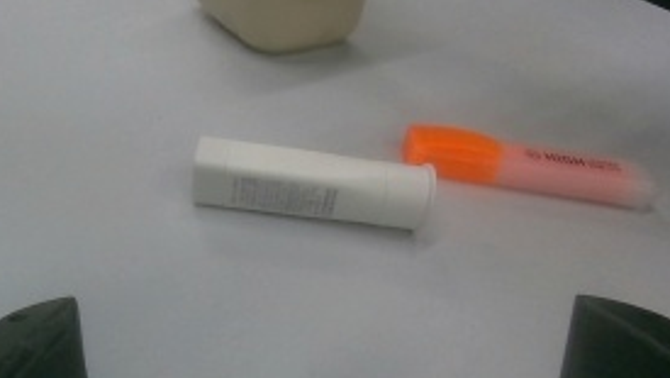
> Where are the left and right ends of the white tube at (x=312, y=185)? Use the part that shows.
(x=193, y=171) and (x=432, y=200)
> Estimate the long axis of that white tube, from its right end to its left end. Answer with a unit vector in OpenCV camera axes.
(-0.98, -0.13, -0.14)
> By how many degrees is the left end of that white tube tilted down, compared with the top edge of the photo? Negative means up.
-7
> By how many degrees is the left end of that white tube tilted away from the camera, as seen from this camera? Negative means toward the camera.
-6
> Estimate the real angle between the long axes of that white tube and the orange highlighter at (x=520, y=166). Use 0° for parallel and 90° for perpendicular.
5°
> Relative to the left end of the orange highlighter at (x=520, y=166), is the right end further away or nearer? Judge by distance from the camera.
further away
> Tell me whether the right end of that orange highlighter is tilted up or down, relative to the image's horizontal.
down
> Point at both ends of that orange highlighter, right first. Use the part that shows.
(x=654, y=195) and (x=404, y=141)
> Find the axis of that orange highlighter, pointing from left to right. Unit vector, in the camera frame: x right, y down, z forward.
(0.97, 0.21, 0.14)
